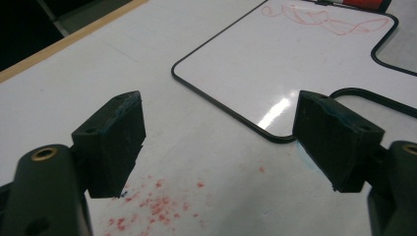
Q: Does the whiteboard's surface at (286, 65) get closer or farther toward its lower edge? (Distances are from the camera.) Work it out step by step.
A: Normal (right, down, forward): (-0.19, -0.62, -0.76)
Result: Closer.
